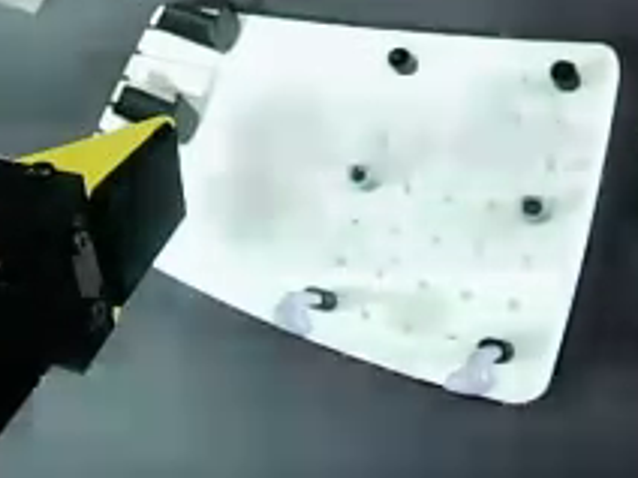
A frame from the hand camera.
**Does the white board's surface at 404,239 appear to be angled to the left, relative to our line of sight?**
Yep

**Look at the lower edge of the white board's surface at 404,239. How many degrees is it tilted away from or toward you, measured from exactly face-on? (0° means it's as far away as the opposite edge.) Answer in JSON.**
{"direction": "toward", "degrees": 13}

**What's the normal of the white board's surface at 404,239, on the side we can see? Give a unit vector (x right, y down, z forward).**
[-0.50, -0.22, -0.84]

